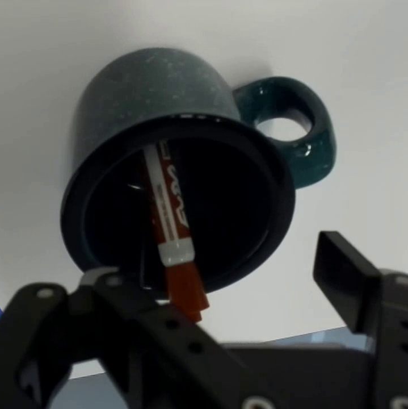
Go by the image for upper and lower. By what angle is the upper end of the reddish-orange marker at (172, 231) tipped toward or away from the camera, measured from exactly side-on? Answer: 2° away from the camera
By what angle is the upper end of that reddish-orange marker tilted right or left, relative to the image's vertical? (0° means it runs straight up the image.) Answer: 12° left
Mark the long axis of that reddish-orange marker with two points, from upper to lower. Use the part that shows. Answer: (154, 142) and (191, 323)
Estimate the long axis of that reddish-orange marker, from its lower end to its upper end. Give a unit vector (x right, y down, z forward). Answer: x=-0.21, y=-0.98, z=0.07
